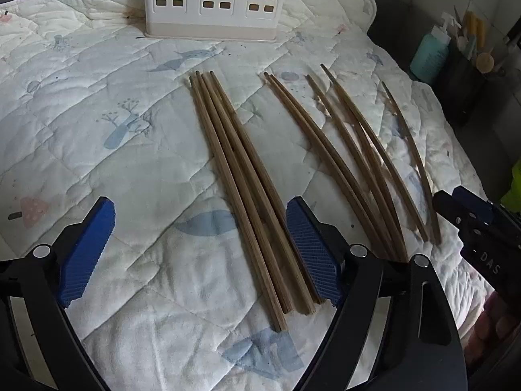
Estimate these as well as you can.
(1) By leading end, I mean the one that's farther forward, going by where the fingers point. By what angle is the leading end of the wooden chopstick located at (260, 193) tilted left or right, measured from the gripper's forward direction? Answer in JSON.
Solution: {"direction": "left", "degrees": 20}
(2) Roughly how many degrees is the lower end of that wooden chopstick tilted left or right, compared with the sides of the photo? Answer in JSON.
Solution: {"direction": "right", "degrees": 25}
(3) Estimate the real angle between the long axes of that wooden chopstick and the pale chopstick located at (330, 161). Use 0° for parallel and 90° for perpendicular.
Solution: 1 deg
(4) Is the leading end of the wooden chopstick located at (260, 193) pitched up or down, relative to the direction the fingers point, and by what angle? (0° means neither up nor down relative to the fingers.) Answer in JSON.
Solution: {"direction": "up", "degrees": 35}
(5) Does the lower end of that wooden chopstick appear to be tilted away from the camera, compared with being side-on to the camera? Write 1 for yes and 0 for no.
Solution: 0
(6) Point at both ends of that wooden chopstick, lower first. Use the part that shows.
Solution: (312, 312) and (202, 74)
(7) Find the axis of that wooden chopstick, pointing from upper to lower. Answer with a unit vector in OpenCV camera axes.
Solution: x=0.40, y=0.86, z=-0.32
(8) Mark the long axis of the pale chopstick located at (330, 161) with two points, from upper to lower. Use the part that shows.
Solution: (265, 72) and (383, 257)
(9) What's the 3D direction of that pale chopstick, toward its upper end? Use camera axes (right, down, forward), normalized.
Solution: x=-0.40, y=-0.85, z=0.35
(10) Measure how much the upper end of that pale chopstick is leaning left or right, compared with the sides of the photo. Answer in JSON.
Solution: {"direction": "left", "degrees": 33}
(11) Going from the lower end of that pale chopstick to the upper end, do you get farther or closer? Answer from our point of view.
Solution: farther
